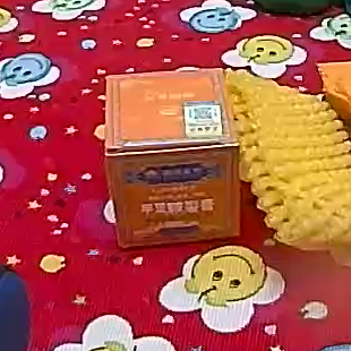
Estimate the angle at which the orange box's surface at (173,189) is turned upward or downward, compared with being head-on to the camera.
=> 44 degrees down
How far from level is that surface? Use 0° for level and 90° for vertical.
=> 90 degrees
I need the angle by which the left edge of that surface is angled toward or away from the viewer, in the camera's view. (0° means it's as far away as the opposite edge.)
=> 4 degrees toward
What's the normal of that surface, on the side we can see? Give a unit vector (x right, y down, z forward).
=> x=0.05, y=0.67, z=-0.74
